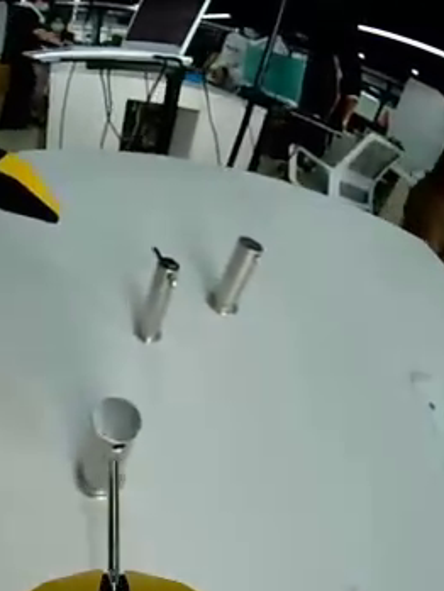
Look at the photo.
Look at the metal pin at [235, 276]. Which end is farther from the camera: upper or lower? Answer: lower
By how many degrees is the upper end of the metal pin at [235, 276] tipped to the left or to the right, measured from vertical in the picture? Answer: right by 26 degrees
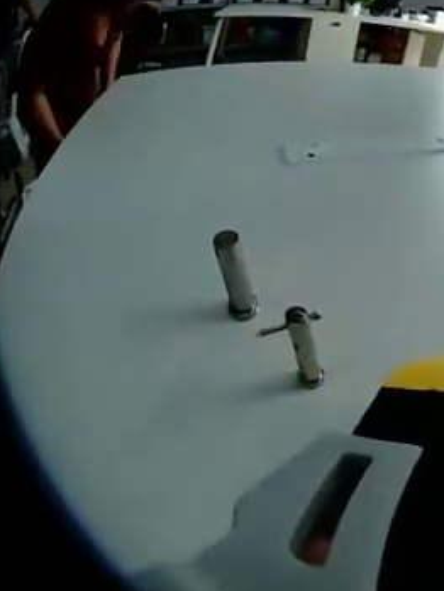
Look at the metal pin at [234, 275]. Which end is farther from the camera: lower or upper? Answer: lower
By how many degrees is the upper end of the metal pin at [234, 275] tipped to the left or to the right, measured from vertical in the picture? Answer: left by 16 degrees
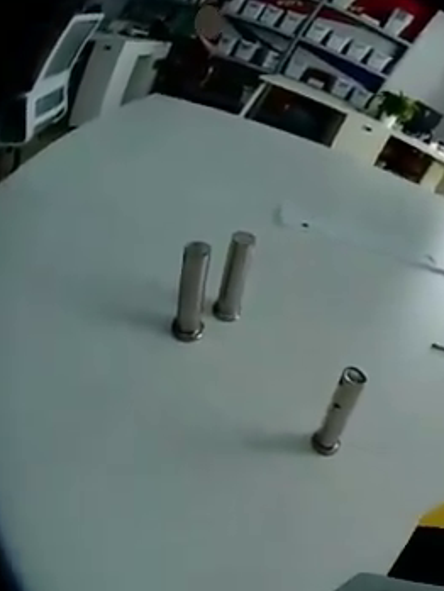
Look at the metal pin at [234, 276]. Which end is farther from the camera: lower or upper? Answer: lower
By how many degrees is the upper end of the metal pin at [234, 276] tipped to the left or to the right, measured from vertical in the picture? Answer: right by 12 degrees
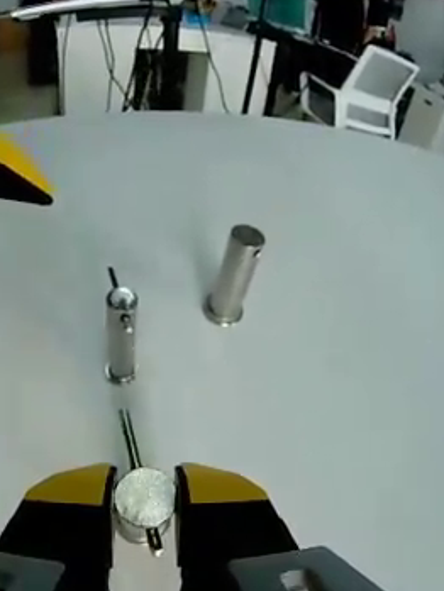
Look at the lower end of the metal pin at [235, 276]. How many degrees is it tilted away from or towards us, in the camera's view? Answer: away by 42 degrees
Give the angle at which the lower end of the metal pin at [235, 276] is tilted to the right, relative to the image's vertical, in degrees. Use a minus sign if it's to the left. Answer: -19
